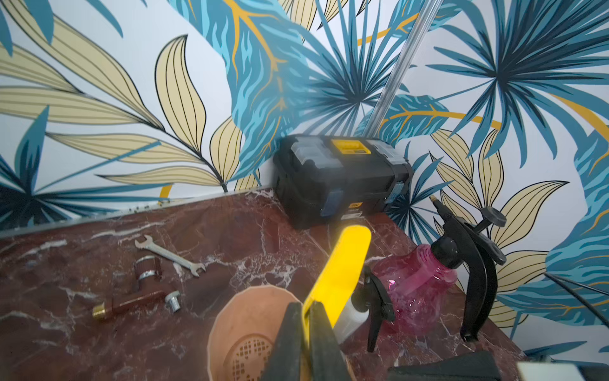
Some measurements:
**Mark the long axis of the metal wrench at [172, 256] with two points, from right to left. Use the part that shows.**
[204, 272] and [136, 238]

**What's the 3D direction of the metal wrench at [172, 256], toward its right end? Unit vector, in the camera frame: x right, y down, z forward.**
[0.91, 0.41, -0.03]

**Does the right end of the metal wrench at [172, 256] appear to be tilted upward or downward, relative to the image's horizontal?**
Down

